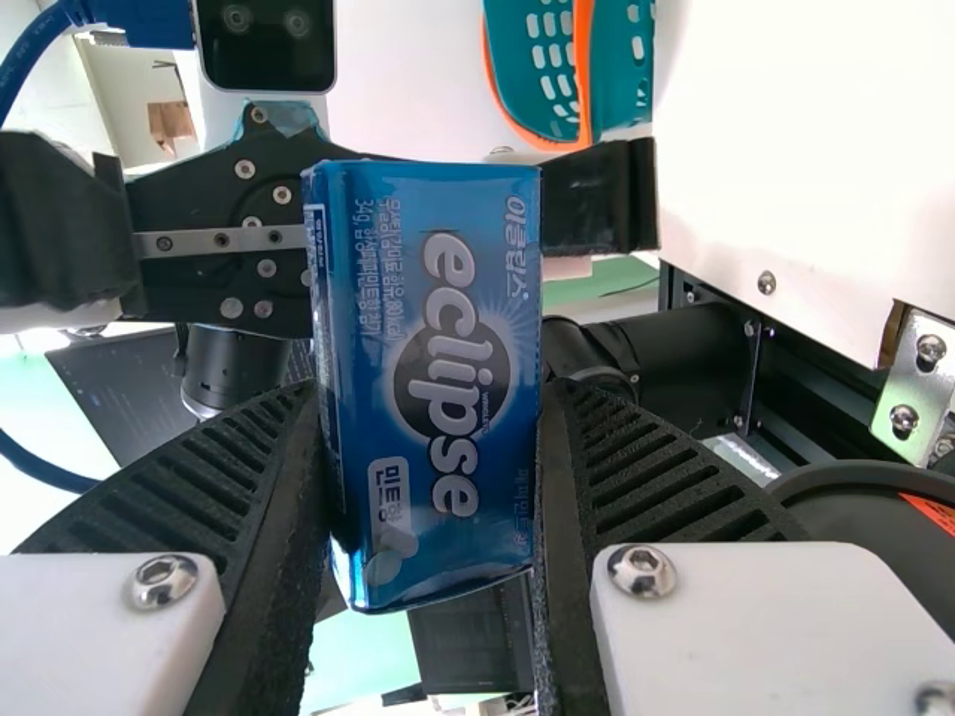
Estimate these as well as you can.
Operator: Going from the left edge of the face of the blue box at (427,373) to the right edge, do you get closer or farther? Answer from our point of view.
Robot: Farther.
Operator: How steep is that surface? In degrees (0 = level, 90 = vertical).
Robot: 82°.
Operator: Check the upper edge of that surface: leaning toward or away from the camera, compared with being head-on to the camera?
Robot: Toward.
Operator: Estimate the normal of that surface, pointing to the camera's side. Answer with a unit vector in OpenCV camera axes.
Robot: x=0.33, y=0.16, z=-0.93
